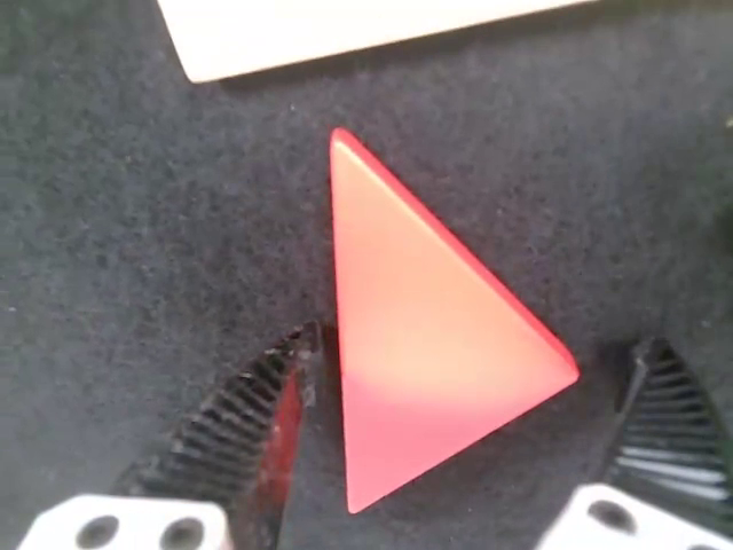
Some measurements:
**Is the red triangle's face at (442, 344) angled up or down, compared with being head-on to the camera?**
Down.

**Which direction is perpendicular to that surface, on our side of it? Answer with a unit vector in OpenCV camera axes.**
[-0.02, 0.38, -0.92]

